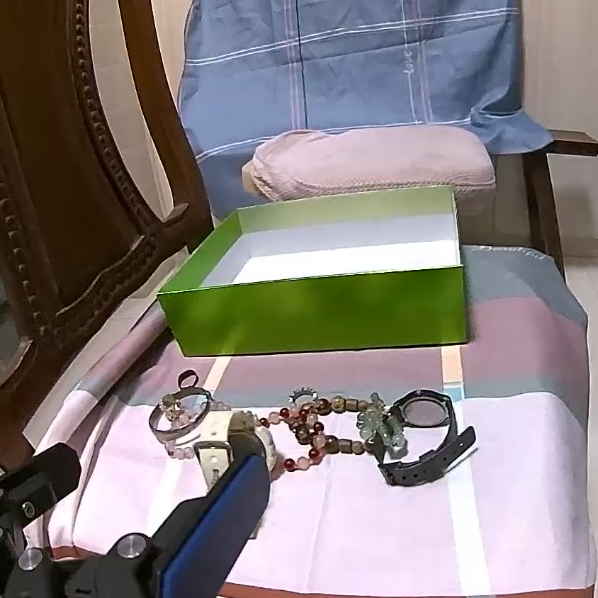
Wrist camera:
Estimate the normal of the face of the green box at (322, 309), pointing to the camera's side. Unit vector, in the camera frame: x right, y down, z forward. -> [-0.24, 0.55, -0.80]
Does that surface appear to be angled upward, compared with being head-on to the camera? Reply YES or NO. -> NO
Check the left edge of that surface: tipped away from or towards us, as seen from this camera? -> away from us
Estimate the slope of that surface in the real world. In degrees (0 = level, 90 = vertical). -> 90 degrees
